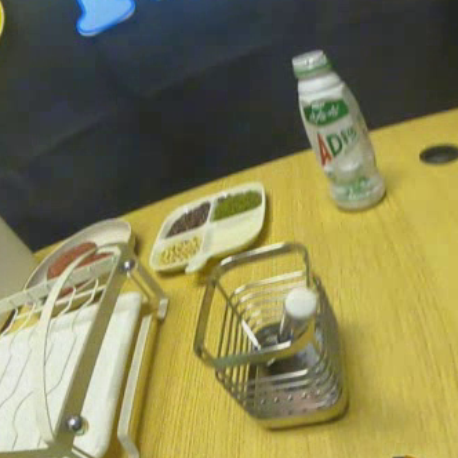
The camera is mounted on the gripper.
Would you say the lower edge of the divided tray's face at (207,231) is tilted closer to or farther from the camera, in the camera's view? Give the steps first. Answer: Normal (right, down, forward): [-0.42, -0.78, -0.47]
Result: closer to the camera
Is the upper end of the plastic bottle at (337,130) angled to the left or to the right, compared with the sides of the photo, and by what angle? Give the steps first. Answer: Ends: upper (307,52); lower (365,209)
Result: to the left by 20°
